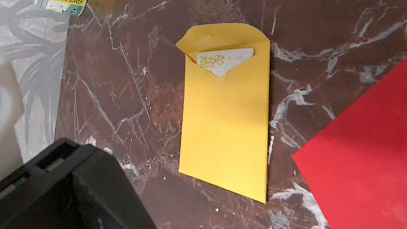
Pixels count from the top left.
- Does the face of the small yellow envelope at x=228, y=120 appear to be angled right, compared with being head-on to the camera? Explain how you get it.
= Normal (right, down, forward): [-0.78, -0.02, -0.62]
Result: Nope.
